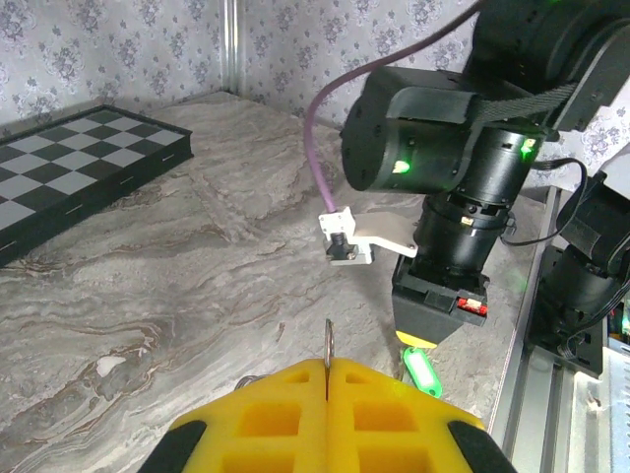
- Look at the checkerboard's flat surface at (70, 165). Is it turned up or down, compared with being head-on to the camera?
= up
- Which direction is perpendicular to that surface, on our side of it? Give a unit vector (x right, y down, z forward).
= (0.11, -0.78, -0.61)
